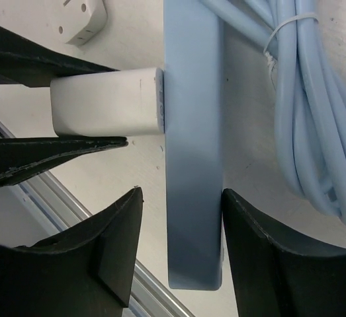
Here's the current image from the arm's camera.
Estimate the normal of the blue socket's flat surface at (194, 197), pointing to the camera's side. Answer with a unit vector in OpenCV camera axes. (-0.20, 0.14, -0.97)
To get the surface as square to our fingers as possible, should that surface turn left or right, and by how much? turn it right by 12 degrees
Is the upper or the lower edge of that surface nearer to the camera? upper
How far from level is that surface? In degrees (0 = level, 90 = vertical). 27 degrees
